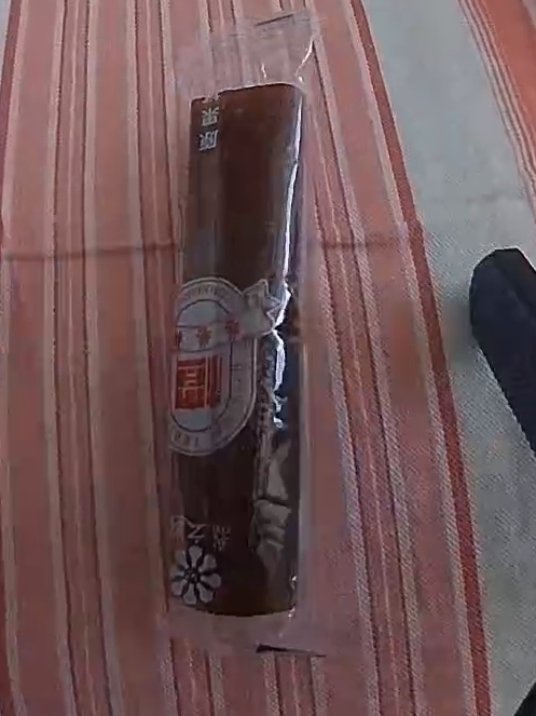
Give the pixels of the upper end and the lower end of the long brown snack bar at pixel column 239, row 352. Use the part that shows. column 240, row 83 and column 237, row 615
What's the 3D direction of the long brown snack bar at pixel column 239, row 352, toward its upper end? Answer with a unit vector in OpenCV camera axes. [-0.01, -0.98, 0.21]
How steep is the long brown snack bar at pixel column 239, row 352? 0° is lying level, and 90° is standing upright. 3°
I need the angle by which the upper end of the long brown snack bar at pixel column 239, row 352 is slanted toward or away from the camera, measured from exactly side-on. away by 15°
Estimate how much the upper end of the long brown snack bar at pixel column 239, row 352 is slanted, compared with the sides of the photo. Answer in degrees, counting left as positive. 0
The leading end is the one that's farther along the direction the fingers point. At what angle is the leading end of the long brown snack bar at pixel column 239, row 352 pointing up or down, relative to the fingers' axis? up by 38°
